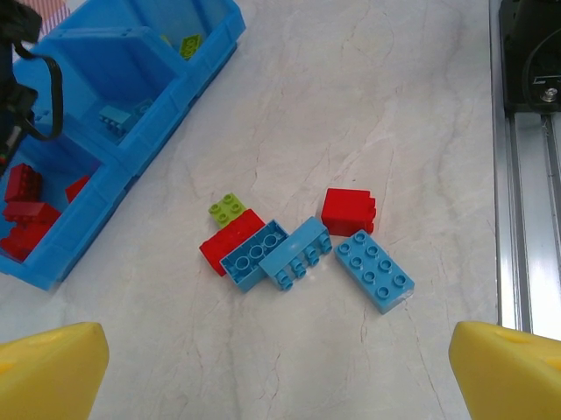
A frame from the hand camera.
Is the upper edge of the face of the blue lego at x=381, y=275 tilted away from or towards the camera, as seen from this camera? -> away
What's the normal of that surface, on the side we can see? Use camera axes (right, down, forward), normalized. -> (-0.25, -0.55, -0.80)
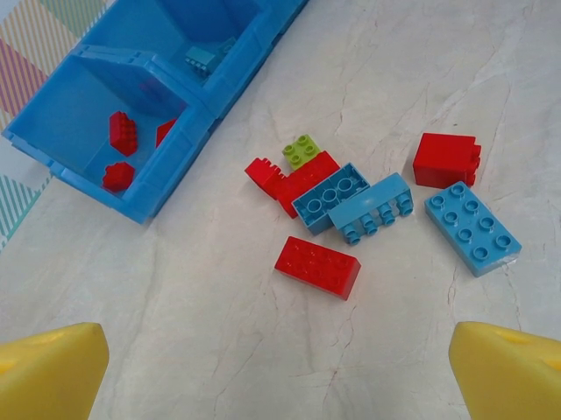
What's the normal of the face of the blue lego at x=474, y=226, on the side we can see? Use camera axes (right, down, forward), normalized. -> (-0.44, -0.43, -0.79)
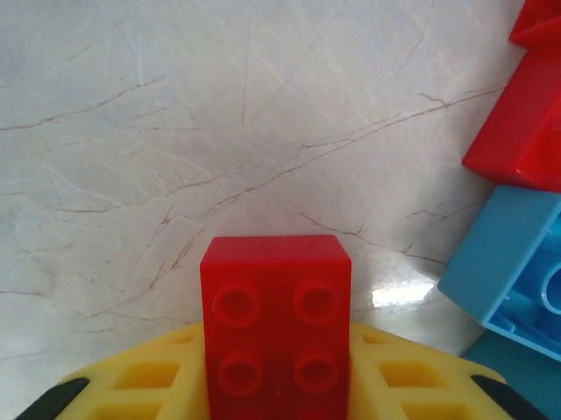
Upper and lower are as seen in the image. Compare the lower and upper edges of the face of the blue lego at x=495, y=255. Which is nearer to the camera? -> the lower edge
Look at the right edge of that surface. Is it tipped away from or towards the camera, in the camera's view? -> towards
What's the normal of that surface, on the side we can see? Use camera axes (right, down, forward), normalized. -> (-0.90, -0.41, -0.18)
